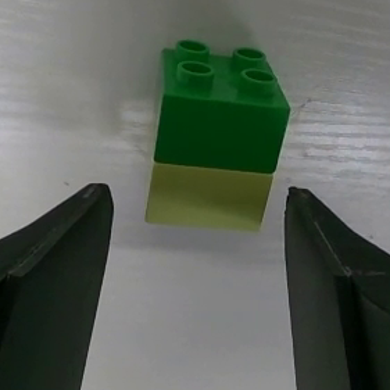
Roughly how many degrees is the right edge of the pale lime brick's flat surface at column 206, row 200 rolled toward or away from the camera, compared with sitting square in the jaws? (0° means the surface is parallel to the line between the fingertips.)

4° away

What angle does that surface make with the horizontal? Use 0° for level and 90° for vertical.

3°

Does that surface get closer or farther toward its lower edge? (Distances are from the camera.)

farther

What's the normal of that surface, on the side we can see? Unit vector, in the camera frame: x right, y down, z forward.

[0.04, 0.62, -0.79]

